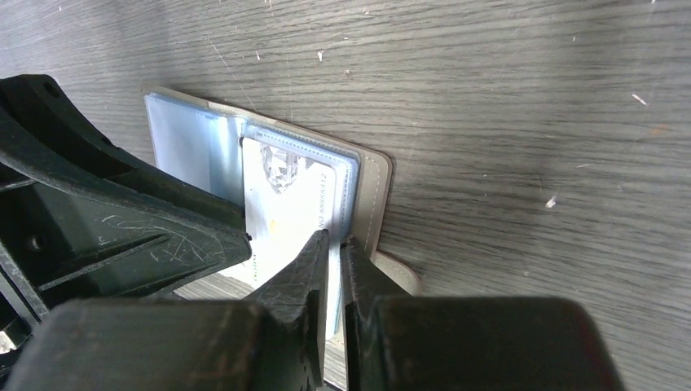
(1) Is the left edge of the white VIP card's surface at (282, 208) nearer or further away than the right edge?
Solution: further away
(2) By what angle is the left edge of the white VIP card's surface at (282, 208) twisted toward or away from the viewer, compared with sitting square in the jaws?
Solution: 36 degrees away from the viewer
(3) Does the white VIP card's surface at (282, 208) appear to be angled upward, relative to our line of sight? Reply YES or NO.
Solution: NO
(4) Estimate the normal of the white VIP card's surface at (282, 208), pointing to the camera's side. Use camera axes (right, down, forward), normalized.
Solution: (-0.57, 0.28, -0.77)
